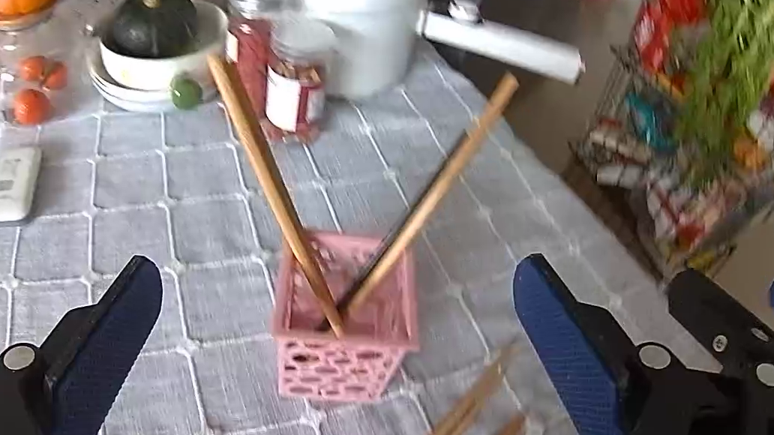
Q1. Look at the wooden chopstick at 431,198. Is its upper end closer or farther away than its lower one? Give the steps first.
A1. Ends: upper 515,76; lower 341,315
Axis, lower to upper (right, down, forward): [0.58, -0.79, -0.22]
Result: Closer.

